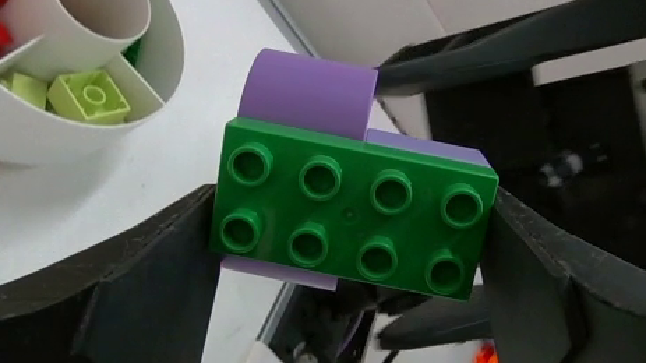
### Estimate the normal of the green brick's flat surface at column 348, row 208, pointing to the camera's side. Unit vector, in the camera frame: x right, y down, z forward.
(-0.09, 0.24, -0.97)

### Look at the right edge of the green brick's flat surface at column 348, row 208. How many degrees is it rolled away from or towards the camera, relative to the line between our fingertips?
0°.

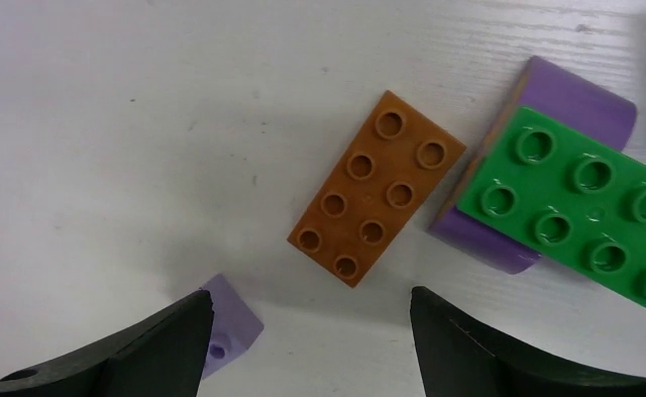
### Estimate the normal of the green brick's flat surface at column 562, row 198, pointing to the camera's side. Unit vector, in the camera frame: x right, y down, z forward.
(-0.27, 0.21, -0.94)

